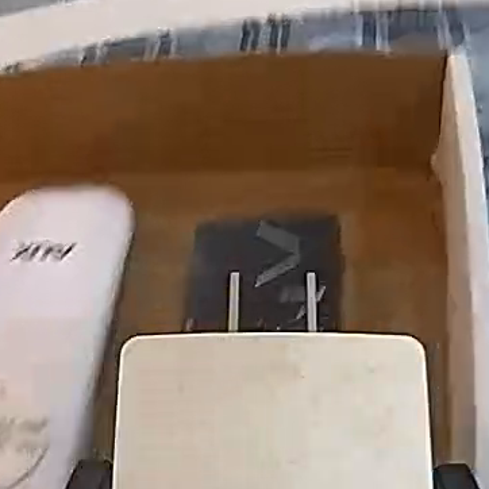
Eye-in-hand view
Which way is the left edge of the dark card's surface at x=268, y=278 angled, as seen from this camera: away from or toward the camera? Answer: away
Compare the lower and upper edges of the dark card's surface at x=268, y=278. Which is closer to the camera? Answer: lower
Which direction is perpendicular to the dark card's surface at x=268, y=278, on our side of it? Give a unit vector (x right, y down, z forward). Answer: x=-0.20, y=-0.58, z=-0.79
